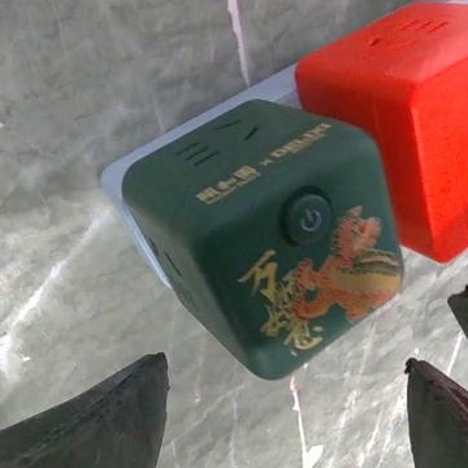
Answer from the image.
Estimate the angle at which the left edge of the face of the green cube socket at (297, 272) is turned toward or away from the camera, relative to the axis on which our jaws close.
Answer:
toward by 34 deg
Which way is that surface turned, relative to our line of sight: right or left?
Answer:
right
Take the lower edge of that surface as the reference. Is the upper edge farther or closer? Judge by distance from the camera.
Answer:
closer
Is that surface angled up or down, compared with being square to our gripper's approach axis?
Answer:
up
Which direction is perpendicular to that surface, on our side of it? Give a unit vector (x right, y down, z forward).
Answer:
(0.45, 0.30, -0.84)
